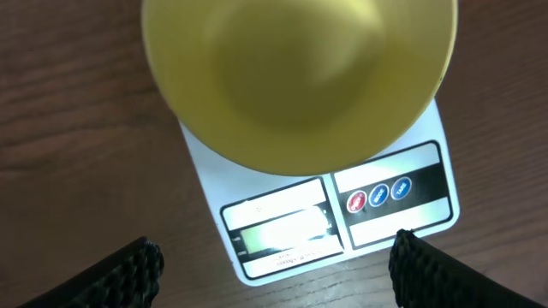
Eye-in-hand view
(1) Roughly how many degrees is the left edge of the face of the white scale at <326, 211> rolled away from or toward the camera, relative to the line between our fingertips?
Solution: 0 deg
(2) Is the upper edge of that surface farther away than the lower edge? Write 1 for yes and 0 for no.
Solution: 0
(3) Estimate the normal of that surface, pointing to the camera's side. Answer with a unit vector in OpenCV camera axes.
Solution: x=-0.01, y=0.17, z=-0.99
